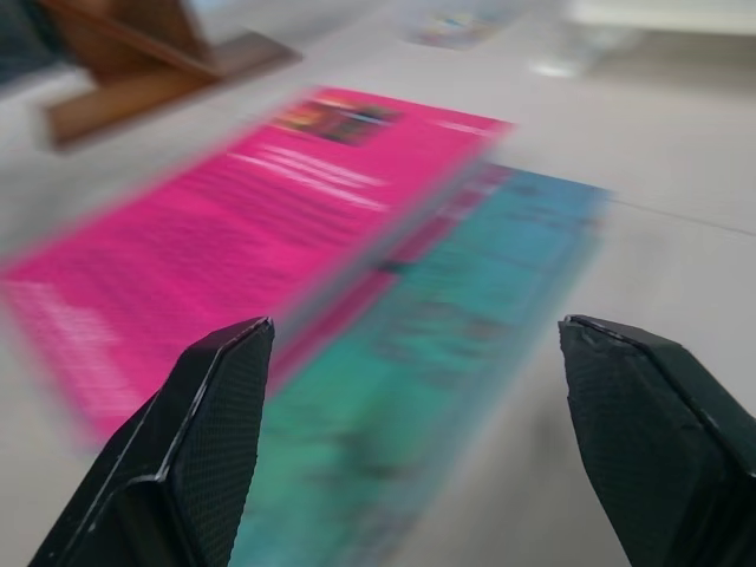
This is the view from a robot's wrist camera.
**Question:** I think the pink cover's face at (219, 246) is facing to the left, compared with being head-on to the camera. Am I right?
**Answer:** Yep.

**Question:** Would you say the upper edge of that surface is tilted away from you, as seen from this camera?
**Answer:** Yep.

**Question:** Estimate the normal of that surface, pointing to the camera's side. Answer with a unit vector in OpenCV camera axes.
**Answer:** x=-0.19, y=-0.69, z=-0.70

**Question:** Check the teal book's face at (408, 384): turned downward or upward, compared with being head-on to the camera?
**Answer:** Up.

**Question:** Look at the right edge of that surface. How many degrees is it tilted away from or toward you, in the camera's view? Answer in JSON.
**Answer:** {"direction": "toward", "degrees": 12}

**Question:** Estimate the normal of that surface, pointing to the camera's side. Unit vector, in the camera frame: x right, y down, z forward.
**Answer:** x=-0.21, y=-0.76, z=-0.61

